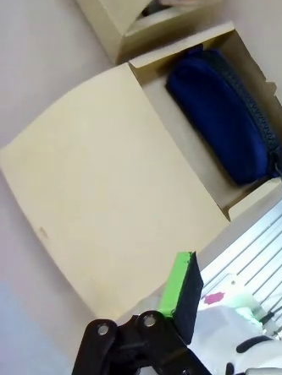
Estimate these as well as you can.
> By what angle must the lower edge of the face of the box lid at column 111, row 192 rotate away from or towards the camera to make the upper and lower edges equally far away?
turn it away from the camera by 5°
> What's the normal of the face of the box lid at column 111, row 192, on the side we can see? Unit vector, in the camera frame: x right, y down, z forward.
(0.13, -0.11, -0.99)
